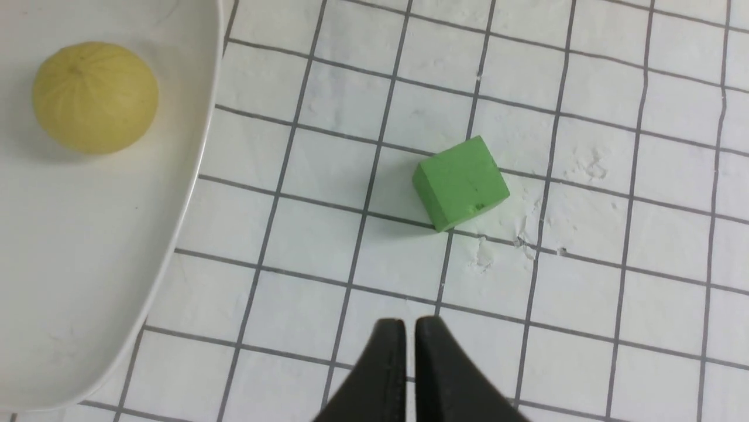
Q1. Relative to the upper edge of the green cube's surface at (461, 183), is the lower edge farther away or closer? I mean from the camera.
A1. closer

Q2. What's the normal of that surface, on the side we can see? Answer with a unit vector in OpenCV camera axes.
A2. x=0.04, y=-0.18, z=-0.98

